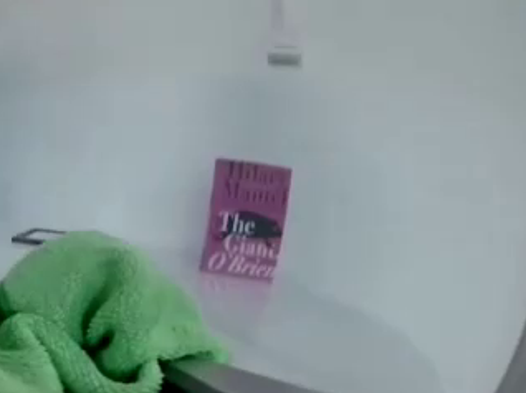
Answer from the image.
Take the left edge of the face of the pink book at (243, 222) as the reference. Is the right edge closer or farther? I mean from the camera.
Farther
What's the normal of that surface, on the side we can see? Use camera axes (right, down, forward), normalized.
[0.34, 0.02, -0.94]
